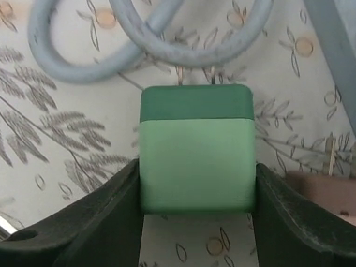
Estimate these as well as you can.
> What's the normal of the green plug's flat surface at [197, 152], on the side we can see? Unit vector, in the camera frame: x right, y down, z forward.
(-0.07, -0.10, -0.99)
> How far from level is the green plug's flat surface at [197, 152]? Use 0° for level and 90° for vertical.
8 degrees
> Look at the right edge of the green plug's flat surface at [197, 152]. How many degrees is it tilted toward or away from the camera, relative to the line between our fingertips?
0 degrees
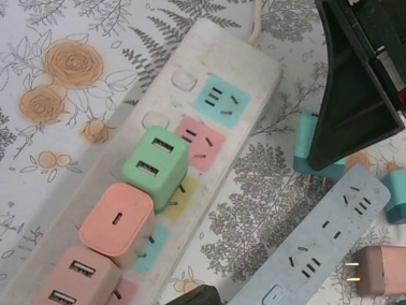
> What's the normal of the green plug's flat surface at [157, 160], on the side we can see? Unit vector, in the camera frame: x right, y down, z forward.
(0.07, -0.41, -0.91)
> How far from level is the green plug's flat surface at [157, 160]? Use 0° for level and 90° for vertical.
1 degree
